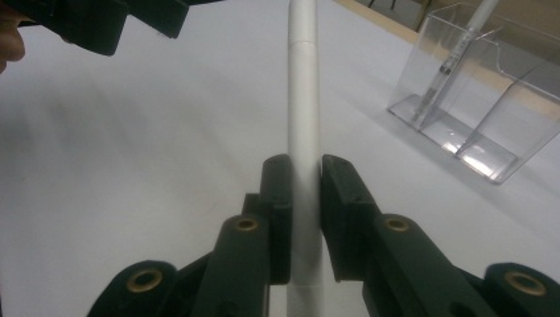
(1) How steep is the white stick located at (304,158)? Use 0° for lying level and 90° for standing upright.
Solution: 31°
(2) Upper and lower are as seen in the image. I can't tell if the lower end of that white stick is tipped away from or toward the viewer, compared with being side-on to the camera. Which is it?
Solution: Toward
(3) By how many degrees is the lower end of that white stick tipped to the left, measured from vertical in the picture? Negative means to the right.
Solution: -2
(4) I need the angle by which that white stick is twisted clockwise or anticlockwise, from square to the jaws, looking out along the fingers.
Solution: Anticlockwise by 1°
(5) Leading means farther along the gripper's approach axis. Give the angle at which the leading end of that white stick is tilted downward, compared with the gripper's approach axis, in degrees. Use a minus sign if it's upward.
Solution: -62
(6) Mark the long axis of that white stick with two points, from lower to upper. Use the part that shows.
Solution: (310,316) and (299,0)
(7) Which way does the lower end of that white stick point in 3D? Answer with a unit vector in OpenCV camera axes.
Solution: [0.02, 0.98, -0.18]
